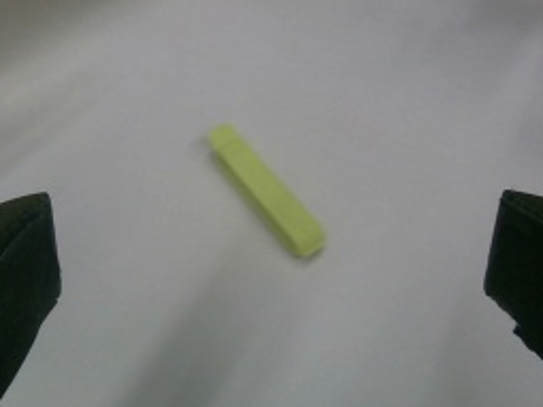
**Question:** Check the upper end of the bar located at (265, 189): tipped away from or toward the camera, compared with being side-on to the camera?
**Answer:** Away

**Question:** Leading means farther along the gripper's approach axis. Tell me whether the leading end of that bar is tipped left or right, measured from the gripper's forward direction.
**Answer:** Left

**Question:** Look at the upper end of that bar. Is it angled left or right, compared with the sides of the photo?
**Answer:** Left

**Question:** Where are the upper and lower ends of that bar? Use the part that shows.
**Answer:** (214, 127) and (317, 253)

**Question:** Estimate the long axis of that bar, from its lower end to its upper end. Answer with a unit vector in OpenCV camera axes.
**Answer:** (-0.59, -0.73, 0.34)

